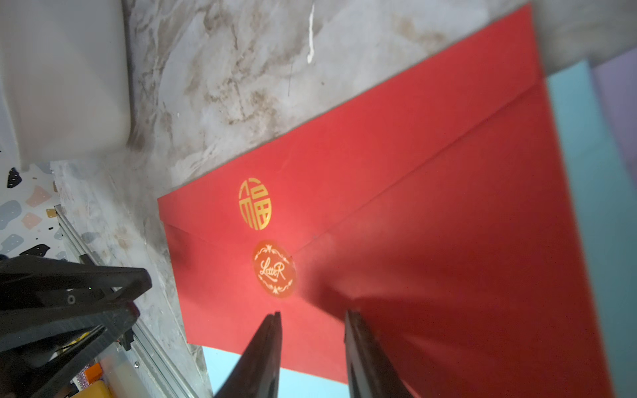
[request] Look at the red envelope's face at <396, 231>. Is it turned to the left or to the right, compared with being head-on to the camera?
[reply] to the left
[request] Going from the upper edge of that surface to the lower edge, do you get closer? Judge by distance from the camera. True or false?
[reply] false
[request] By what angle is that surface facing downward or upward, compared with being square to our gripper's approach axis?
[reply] upward by 14 degrees
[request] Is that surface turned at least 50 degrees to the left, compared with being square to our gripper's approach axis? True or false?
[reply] false
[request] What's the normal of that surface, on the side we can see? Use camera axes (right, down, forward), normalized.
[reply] [-0.53, 0.18, -0.83]
